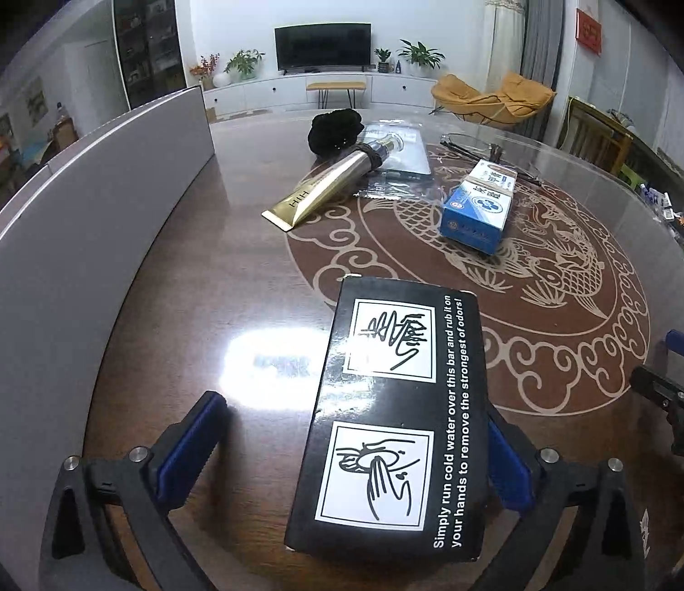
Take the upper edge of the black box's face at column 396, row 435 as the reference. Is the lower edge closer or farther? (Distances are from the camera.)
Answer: Closer.
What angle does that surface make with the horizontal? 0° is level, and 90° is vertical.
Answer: 1°.
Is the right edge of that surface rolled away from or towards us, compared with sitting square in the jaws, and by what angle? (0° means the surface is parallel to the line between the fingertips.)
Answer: 2° towards.
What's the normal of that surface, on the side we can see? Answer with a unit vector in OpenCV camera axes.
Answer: [-0.02, -0.62, -0.78]
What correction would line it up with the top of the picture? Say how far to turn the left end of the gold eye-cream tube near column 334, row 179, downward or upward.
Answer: Turn it 35° up.
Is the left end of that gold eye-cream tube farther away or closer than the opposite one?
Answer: Closer.
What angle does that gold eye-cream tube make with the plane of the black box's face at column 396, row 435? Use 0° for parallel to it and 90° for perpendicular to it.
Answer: 16°.
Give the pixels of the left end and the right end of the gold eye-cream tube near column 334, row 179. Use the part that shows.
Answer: column 271, row 227 and column 400, row 137
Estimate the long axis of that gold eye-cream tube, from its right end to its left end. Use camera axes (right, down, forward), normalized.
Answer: [-0.73, 0.66, -0.15]
